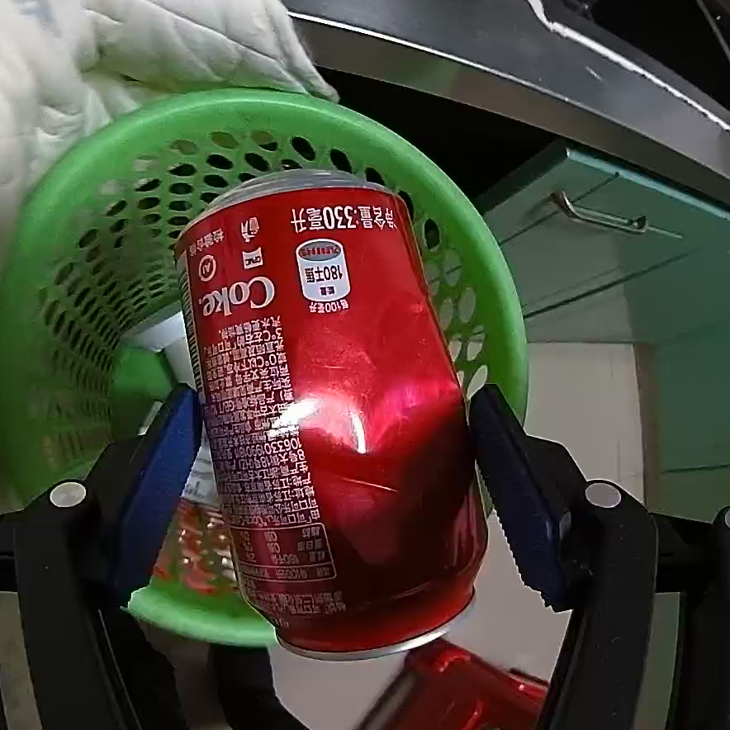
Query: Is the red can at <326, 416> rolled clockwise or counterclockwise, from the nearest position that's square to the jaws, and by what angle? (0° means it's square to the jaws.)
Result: counterclockwise by 13 degrees
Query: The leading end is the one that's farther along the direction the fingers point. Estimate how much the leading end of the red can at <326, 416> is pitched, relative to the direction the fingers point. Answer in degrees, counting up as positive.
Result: 60
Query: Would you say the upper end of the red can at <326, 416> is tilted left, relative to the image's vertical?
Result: yep
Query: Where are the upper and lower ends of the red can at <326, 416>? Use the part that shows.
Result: <280, 173> and <379, 655>
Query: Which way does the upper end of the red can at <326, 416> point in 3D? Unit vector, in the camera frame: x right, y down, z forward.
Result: x=-0.21, y=-0.98, z=0.05
